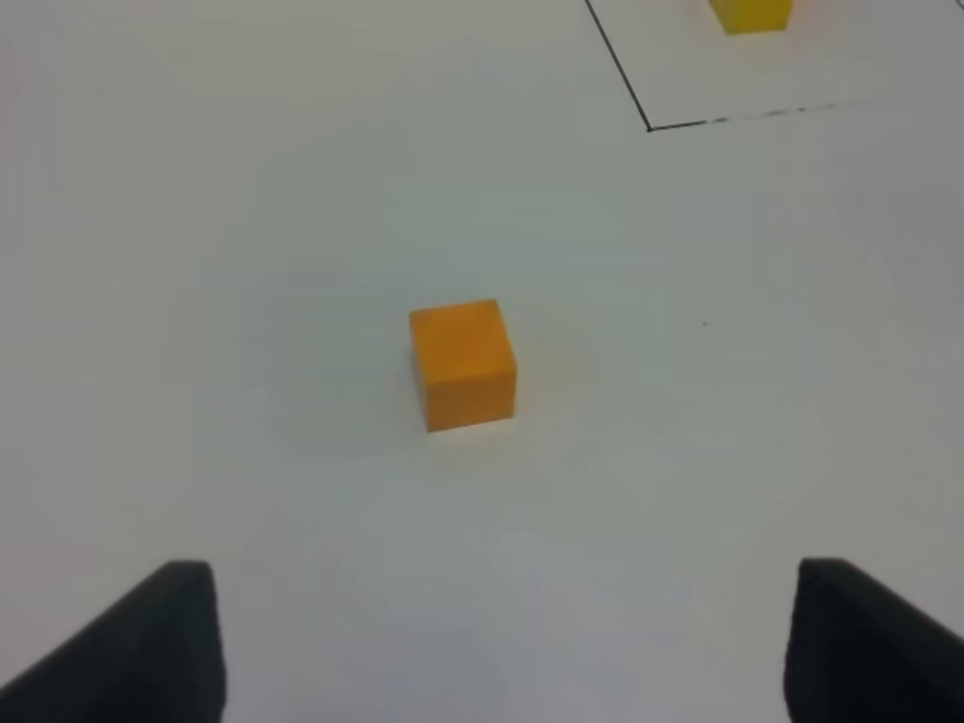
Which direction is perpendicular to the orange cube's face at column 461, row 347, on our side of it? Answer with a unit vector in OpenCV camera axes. x=-0.01, y=-0.59, z=-0.81
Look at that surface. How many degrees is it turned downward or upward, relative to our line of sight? up by 37°
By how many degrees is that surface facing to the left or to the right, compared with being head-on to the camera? left by 2°
